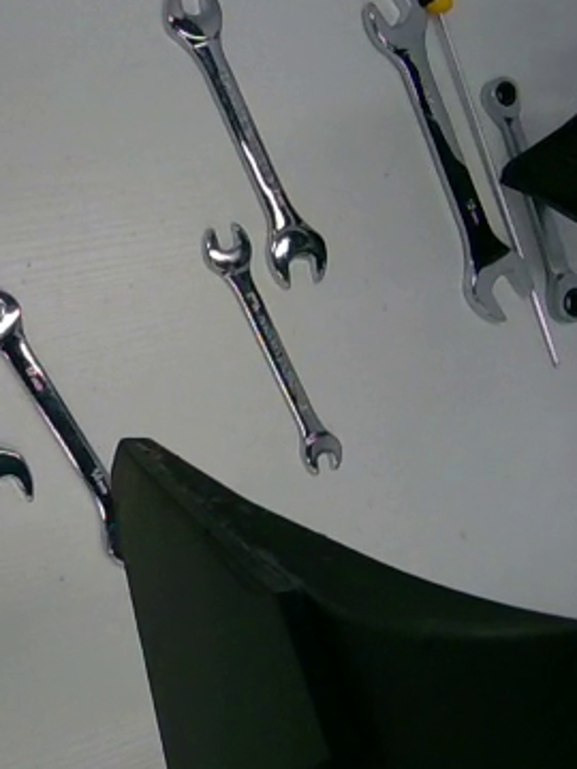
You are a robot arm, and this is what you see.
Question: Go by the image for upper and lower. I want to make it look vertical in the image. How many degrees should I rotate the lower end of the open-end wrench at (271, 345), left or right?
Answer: turn it 26° left

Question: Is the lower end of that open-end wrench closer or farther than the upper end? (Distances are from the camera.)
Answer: farther

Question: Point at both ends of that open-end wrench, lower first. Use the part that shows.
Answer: (331, 470) and (214, 226)

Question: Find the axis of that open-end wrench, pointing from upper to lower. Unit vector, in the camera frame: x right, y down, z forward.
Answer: x=0.39, y=0.87, z=0.31

